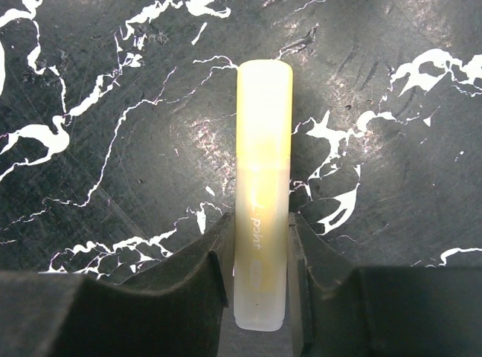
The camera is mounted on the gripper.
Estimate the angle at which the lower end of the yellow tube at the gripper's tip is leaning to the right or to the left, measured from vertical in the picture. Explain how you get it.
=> Ends: lower (258,331); upper (265,60)
Result: Left by 1 degree
